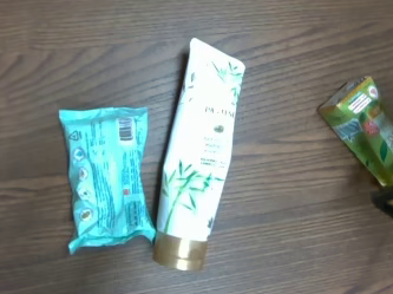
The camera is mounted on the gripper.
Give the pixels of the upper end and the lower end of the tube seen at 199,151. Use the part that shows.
219,43 and 176,268
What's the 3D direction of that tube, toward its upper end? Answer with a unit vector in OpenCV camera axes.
x=0.20, y=-0.98, z=0.09
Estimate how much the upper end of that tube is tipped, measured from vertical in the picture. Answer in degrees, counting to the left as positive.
-11
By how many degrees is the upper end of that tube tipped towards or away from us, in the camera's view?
away from us by 5 deg
